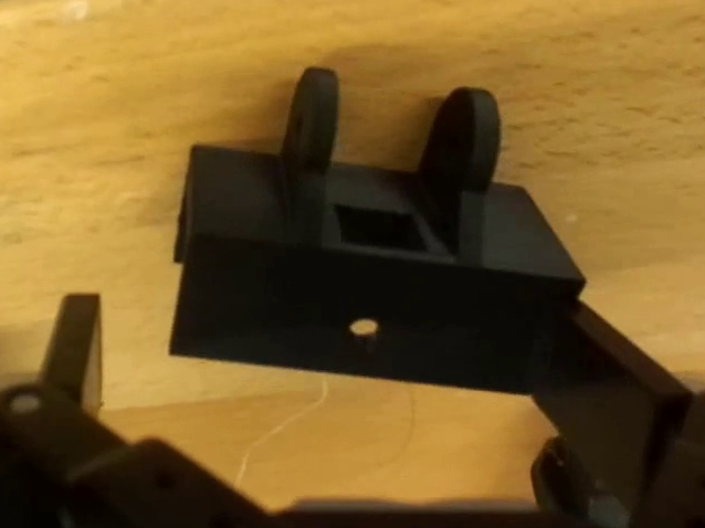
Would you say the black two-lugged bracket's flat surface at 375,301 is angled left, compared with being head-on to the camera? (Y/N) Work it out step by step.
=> Normal (right, down, forward): x=0.14, y=0.52, z=-0.84
Result: N
